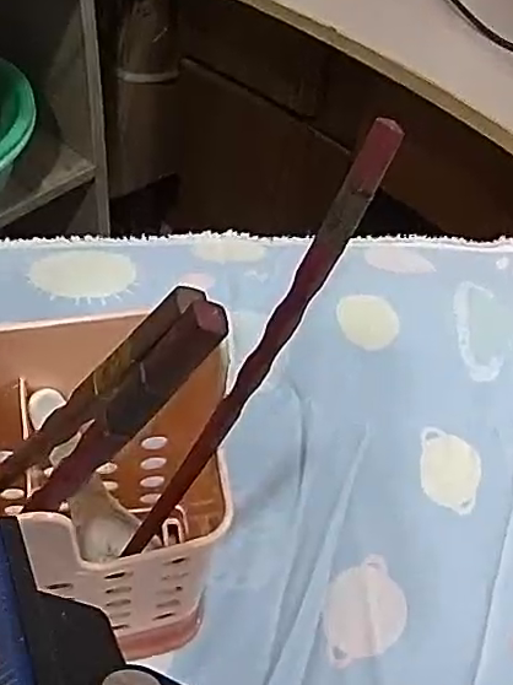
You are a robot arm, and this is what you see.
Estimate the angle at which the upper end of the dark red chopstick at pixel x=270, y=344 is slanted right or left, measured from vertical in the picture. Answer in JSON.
{"direction": "right", "degrees": 31}
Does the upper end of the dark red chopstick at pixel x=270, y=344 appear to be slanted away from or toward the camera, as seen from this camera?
Toward.
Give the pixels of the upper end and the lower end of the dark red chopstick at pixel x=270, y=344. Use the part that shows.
x=393, y=120 and x=126, y=557
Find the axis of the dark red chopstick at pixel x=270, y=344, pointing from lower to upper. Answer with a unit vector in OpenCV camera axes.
[0.50, -0.79, -0.36]
